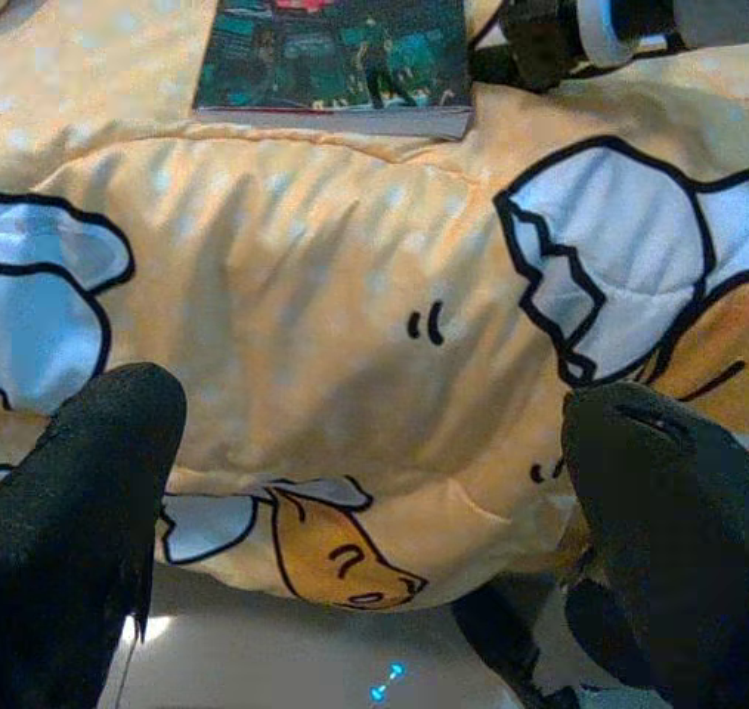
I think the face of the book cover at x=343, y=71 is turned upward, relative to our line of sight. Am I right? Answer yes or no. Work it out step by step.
Normal (right, down, forward): (0.01, -0.46, -0.89)
Result: Yes.

